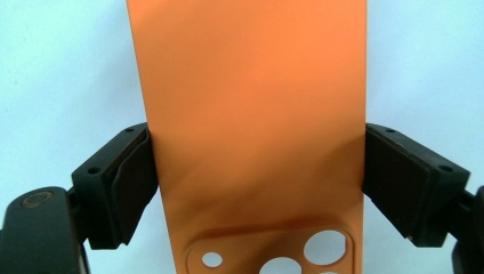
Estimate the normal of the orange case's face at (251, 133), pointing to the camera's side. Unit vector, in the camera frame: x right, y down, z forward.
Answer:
[0.03, 0.24, -0.97]
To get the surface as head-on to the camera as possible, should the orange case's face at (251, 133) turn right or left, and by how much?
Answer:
Turn it 4° left
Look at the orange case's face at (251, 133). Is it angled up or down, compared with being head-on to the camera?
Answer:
Down
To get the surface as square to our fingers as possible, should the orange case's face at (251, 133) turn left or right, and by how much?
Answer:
Turn it 2° left
